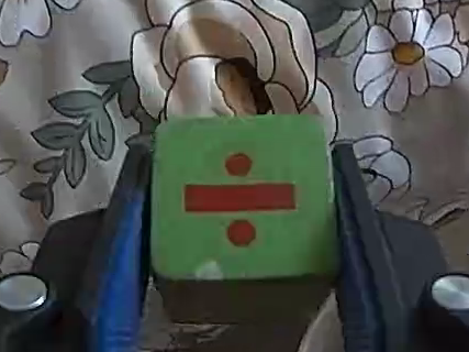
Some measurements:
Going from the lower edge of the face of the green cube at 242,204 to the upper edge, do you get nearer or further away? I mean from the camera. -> further away
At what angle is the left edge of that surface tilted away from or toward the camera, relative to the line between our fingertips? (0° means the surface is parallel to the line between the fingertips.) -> toward the camera by 2 deg
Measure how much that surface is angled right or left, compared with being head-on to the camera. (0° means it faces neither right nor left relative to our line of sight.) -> right by 2 deg
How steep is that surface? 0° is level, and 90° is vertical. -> 11 deg
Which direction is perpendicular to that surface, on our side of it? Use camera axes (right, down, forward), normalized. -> x=0.03, y=-0.45, z=-0.89
